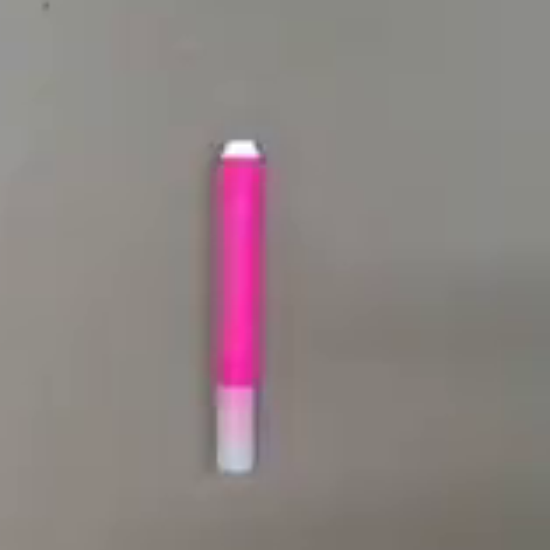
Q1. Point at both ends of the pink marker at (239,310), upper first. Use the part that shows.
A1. (241,141) and (237,474)

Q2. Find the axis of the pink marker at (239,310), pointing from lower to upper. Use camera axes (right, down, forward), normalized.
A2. x=0.01, y=-1.00, z=-0.08

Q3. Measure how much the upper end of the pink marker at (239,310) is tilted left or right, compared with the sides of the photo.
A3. 1 degree right

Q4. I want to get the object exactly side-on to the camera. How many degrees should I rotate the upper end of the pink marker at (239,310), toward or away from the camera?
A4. turn it 6 degrees away from the camera

